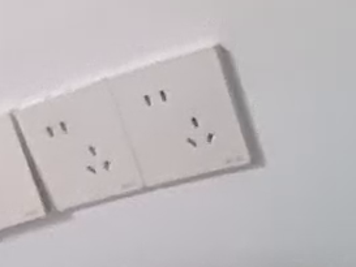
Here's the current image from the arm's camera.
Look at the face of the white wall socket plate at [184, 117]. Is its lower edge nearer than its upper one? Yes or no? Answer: No
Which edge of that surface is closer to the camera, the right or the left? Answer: Right
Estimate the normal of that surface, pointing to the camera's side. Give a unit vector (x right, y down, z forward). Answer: x=-0.35, y=0.39, z=-0.85
